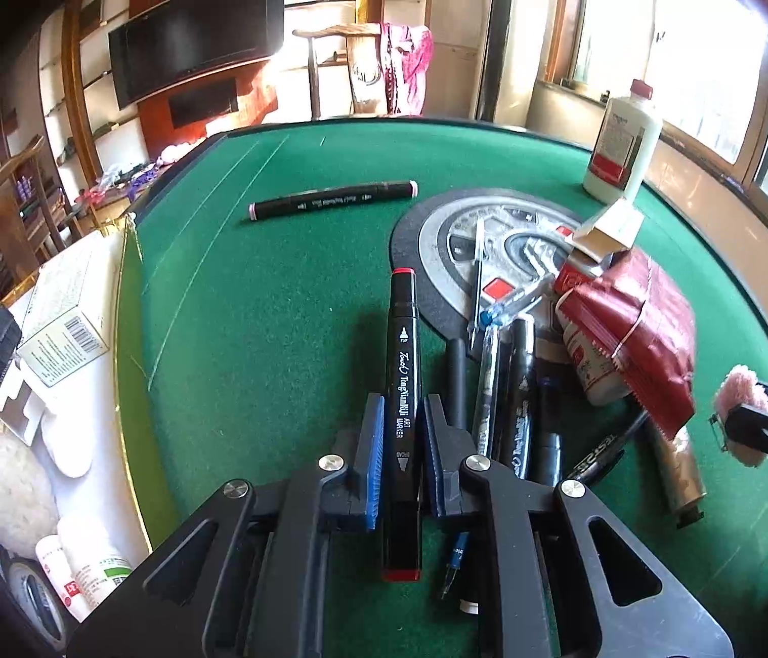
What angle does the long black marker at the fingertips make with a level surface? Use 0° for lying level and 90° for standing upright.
3 deg.
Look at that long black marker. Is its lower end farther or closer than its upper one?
Closer.
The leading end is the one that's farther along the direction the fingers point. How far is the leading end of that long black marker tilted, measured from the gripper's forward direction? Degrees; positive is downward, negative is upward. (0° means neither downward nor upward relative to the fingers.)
-39
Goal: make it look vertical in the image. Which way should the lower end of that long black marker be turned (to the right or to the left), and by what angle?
Turn it 1 deg right.
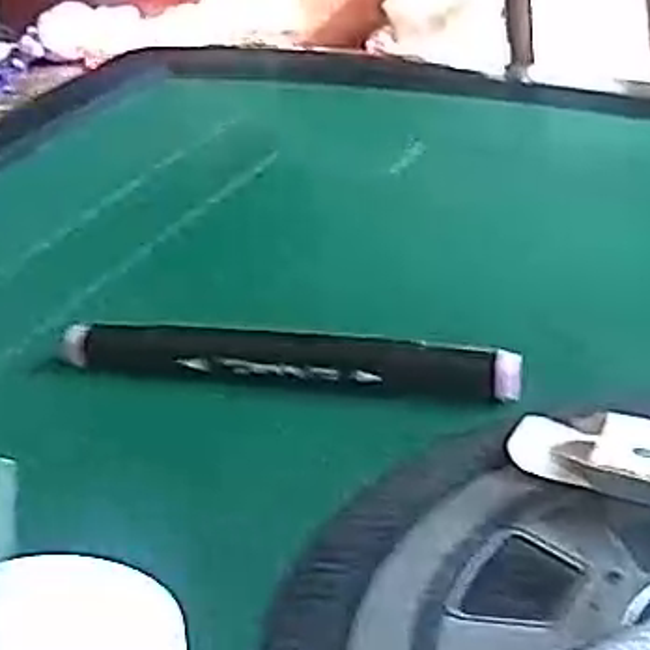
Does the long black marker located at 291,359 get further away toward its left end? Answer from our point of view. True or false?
True.
